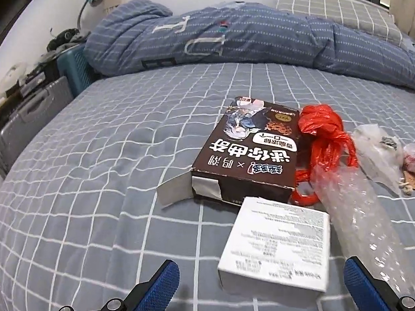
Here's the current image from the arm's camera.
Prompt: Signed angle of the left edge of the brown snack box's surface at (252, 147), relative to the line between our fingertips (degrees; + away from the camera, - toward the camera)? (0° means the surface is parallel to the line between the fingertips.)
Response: -5

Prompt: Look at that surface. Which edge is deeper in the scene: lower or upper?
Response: Upper.

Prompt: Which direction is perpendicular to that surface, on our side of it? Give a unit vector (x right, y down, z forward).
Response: x=-0.09, y=-0.75, z=-0.66

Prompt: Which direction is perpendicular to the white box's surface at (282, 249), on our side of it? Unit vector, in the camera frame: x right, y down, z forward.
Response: x=-0.10, y=-0.84, z=-0.53

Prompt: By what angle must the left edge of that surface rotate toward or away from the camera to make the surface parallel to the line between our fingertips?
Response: Turn it away from the camera by 3 degrees.

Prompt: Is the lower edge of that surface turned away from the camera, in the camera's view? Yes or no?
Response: No.

